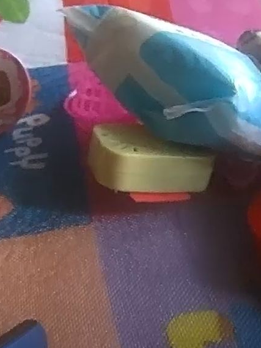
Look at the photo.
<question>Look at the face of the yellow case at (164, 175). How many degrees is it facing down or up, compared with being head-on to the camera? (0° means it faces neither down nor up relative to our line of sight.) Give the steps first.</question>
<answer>Normal (right, down, forward): x=0.30, y=0.46, z=-0.83
Result: 30 deg down</answer>
